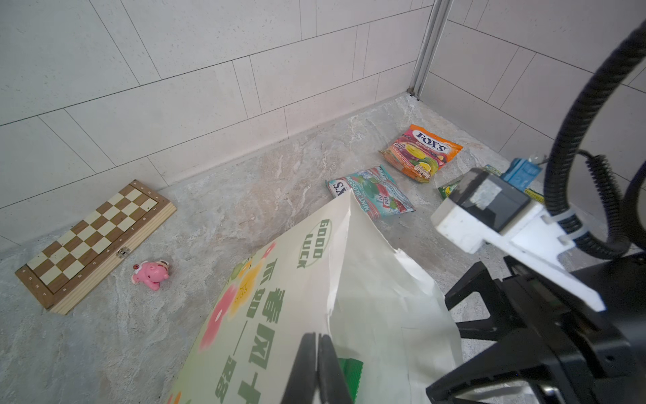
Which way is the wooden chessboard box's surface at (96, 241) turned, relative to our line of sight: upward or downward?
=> upward
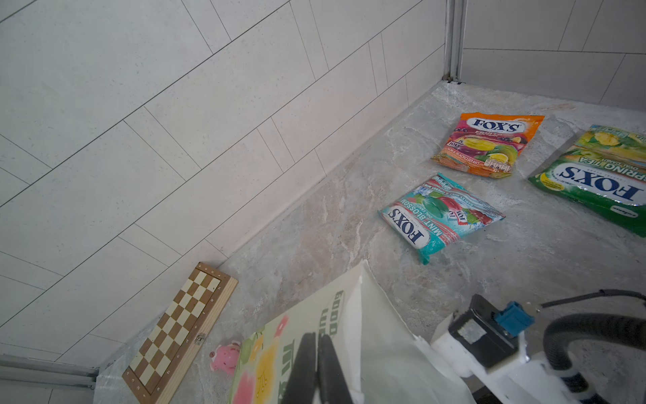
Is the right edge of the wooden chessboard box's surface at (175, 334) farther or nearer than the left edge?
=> nearer
